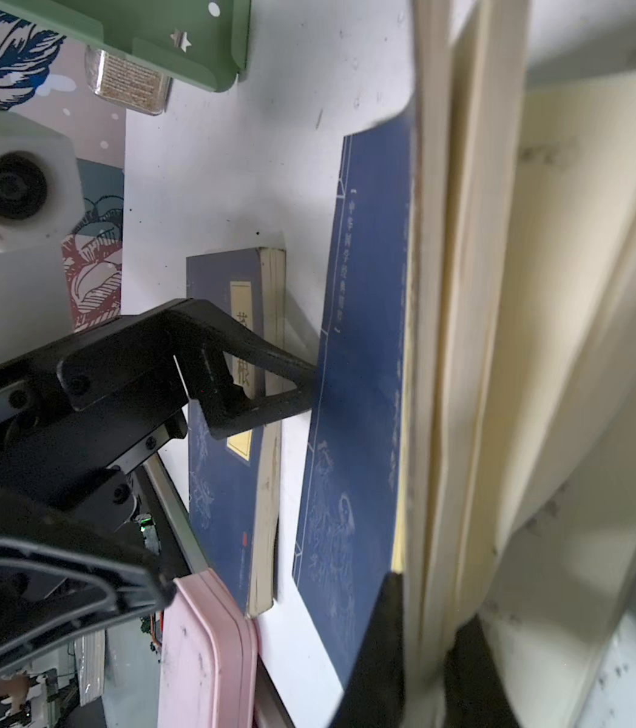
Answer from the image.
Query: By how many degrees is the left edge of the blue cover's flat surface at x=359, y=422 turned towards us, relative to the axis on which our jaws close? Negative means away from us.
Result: -51
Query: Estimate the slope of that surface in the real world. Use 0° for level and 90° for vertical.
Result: 6 degrees
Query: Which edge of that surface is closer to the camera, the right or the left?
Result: right
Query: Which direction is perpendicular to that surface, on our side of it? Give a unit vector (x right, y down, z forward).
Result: x=-0.90, y=0.00, z=-0.43
